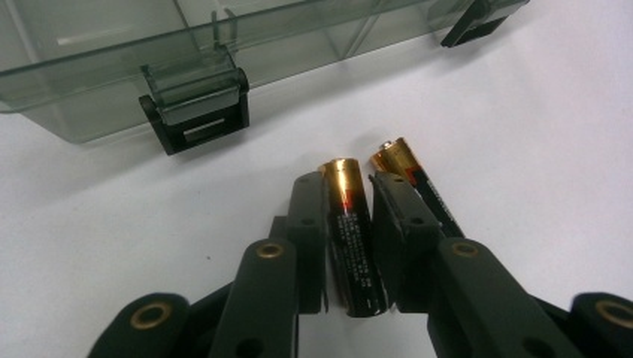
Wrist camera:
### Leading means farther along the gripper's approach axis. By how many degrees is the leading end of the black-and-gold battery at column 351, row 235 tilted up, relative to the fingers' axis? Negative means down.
61

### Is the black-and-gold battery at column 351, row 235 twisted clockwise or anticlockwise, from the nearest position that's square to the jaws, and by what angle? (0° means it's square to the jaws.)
Anticlockwise by 9 deg.

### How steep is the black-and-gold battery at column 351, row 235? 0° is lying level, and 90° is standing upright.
2 deg.

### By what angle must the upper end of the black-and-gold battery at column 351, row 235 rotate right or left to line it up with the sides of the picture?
Turn it right by 9 deg.

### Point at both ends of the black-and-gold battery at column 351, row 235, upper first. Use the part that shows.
column 339, row 159 and column 363, row 317

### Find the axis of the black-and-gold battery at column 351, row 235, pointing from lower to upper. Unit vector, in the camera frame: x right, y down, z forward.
x=-0.13, y=-0.97, z=0.20

